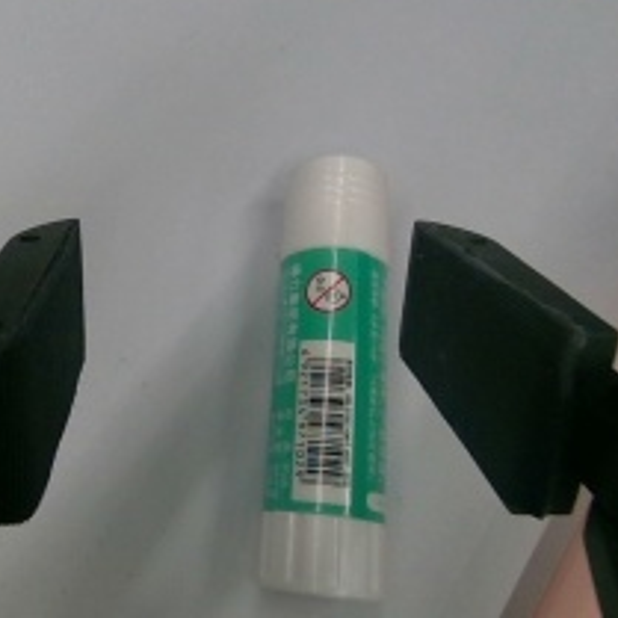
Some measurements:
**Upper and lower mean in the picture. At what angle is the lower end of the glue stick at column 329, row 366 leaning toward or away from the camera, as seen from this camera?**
18° toward

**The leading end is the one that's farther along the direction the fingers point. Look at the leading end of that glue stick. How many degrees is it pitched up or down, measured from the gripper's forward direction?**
48° up

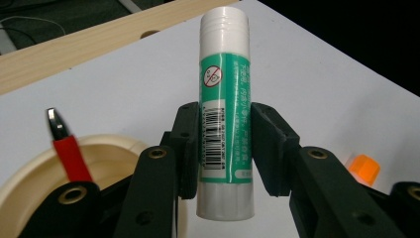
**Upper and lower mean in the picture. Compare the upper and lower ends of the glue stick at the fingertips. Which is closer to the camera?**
lower

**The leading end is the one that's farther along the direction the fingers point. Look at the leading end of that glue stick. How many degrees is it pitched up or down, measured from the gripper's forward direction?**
66° up

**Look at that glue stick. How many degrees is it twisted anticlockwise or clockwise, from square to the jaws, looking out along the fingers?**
0°

